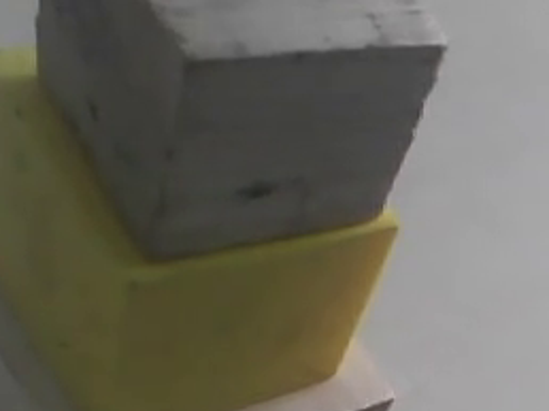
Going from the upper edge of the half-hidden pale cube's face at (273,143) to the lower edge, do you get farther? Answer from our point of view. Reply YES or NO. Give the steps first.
Normal (right, down, forward): (0.43, 0.72, -0.55)
Result: YES
